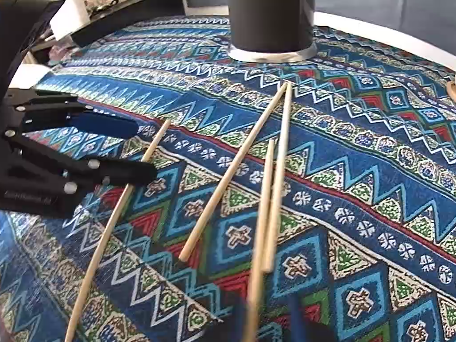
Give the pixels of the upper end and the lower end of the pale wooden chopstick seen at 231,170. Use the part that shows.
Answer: 286,82 and 181,261
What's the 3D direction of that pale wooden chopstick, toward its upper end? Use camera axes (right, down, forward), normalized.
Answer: x=0.40, y=-0.68, z=0.61
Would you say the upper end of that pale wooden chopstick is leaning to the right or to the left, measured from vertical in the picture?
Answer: Right.
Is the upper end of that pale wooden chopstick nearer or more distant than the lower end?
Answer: More distant.
